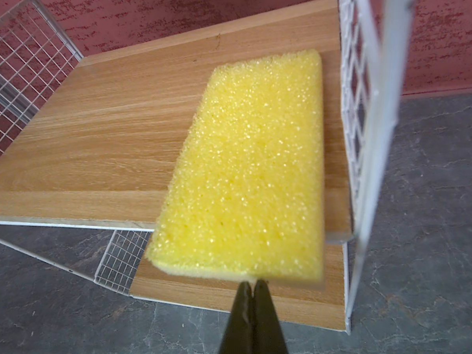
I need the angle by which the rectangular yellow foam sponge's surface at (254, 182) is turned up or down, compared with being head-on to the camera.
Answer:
Up by 31°.
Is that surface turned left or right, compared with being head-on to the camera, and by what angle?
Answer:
Left by 16°.
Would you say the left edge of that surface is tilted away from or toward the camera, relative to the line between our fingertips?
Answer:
Away from the camera.
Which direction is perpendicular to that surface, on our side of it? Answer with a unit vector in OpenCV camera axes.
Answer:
x=-0.29, y=-0.52, z=-0.81
